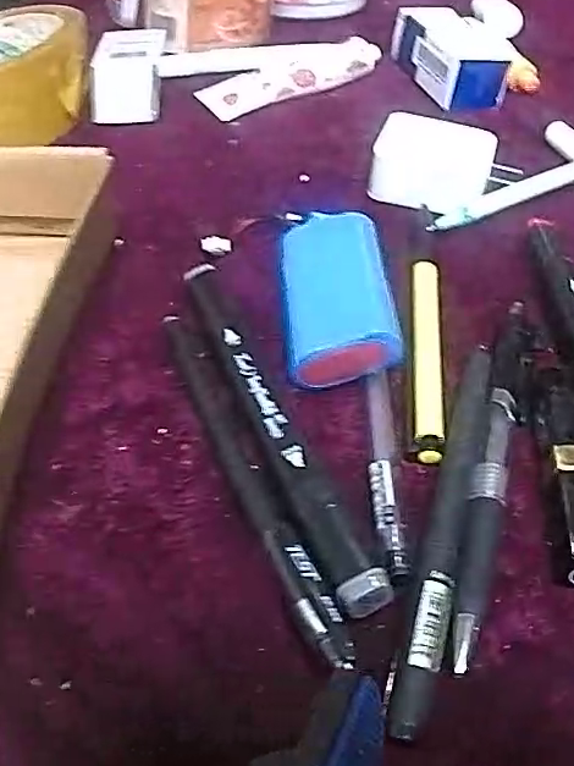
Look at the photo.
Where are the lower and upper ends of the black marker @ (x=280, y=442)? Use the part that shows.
(x=375, y=612) and (x=192, y=269)
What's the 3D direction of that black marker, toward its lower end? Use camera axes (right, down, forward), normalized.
x=0.37, y=0.64, z=-0.67
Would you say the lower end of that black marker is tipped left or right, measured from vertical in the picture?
right
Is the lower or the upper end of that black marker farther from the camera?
the upper end
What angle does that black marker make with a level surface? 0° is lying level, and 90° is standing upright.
3 deg
